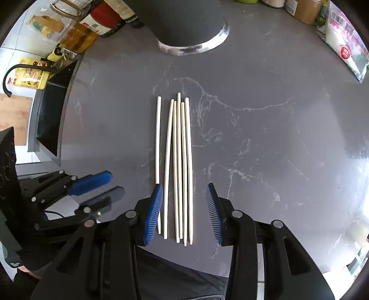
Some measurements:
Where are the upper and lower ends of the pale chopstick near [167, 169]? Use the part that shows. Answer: [171, 99] and [165, 238]
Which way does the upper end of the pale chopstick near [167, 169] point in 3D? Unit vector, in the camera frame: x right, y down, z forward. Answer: (0.07, -1.00, -0.05)
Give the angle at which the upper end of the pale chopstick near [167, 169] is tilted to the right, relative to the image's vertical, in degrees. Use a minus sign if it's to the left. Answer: 3
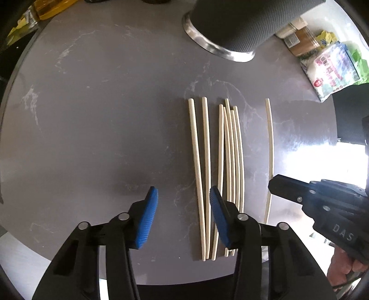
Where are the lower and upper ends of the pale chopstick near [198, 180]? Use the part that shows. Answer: [204, 260] and [190, 98]
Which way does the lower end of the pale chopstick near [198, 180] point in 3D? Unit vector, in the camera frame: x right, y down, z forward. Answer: (0.10, 0.99, 0.02)
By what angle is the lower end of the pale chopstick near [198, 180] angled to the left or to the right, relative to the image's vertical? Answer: 5 degrees to the right
